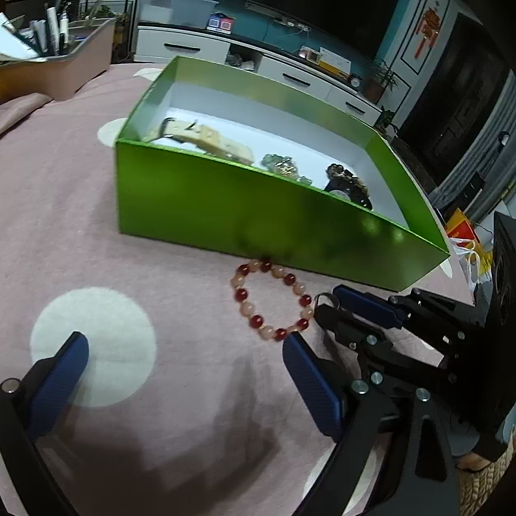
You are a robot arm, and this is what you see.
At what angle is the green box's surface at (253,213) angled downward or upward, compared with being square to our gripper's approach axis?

43 degrees down

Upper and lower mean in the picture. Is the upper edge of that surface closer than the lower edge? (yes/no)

yes

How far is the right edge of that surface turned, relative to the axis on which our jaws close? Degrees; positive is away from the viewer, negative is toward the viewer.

-7

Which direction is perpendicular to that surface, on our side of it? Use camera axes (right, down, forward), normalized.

[0.03, 0.84, -0.55]

